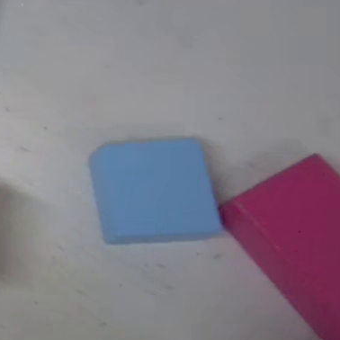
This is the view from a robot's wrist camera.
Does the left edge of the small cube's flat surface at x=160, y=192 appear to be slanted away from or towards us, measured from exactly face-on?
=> Towards
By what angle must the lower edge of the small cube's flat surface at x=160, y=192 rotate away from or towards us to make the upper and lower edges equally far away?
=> Turn it away from us by 17°
